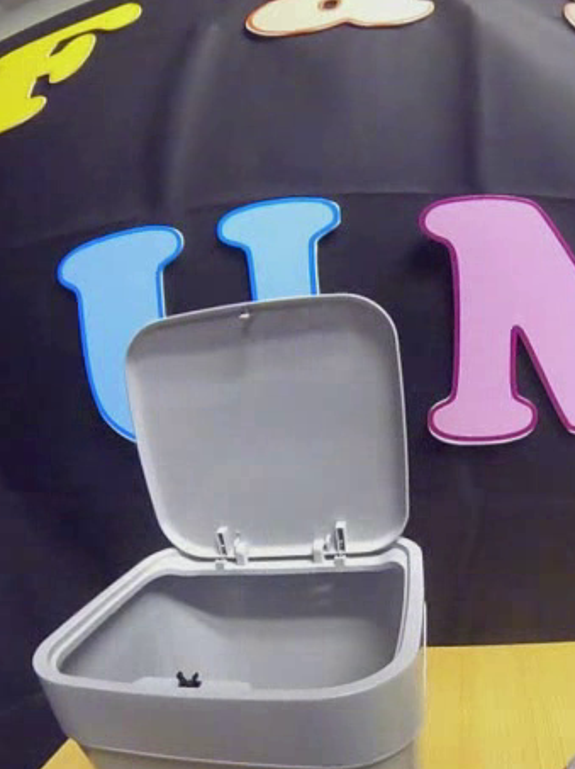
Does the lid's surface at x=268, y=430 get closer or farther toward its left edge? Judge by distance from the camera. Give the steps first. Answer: Normal (right, down, forward): (-0.18, 0.13, -0.97)
Result: Farther.
